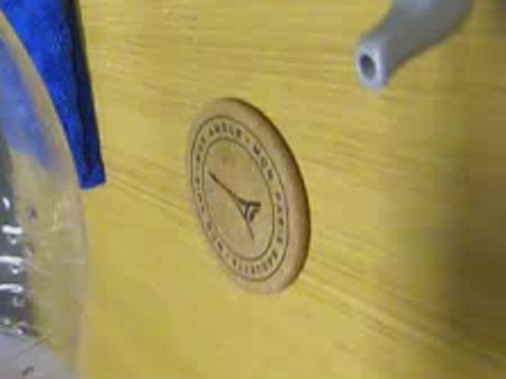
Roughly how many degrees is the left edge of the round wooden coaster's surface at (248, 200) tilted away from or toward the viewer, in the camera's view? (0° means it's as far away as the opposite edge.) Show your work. Normal (right, down, forward): (-0.81, 0.27, -0.52)
Result: 58° away from the viewer
